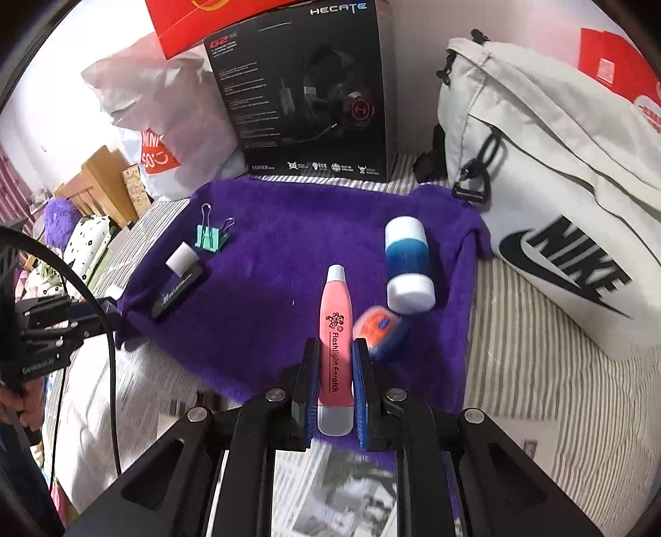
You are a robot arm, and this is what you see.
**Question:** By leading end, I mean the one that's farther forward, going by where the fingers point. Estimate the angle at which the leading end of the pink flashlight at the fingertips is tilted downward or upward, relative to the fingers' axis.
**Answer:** 47 degrees upward

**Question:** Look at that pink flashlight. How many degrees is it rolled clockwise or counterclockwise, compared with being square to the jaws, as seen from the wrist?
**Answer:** 1 degree counterclockwise

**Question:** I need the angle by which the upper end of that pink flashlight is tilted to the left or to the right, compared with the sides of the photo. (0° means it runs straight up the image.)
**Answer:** 1 degree to the left

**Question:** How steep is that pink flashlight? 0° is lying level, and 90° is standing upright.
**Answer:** 6 degrees

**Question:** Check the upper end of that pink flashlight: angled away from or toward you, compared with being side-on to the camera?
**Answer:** away from me

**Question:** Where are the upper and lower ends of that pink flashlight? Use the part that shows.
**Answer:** [335, 264] and [337, 436]

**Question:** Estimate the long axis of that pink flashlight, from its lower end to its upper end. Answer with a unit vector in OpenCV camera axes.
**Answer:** (0.00, -0.86, 0.51)

